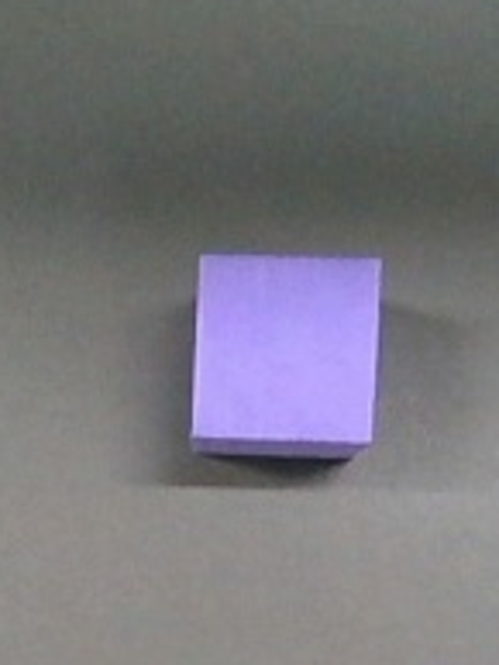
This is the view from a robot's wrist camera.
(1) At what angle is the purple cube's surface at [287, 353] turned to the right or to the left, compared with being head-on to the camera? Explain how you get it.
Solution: Normal (right, down, forward): [-0.02, -0.18, -0.98]
Result: 0°.
